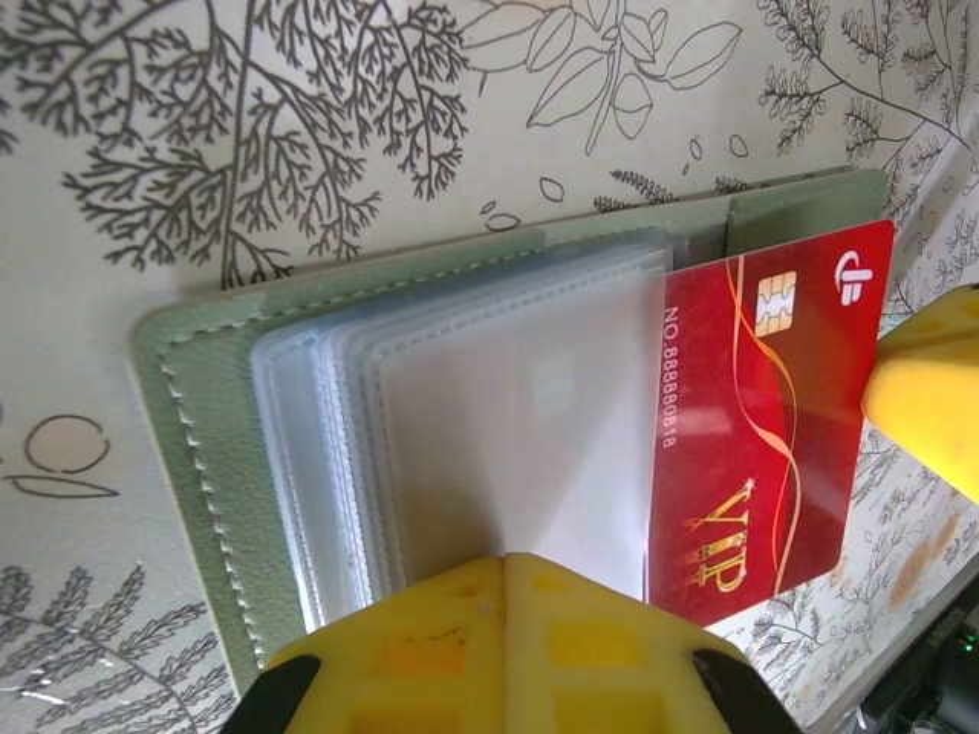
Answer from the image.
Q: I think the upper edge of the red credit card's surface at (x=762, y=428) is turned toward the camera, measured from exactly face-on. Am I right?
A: Yes.
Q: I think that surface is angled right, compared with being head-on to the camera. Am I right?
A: Yes.
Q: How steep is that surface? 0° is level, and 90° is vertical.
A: 12°.
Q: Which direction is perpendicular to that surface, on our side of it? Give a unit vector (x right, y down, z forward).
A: x=0.38, y=0.32, z=-0.87
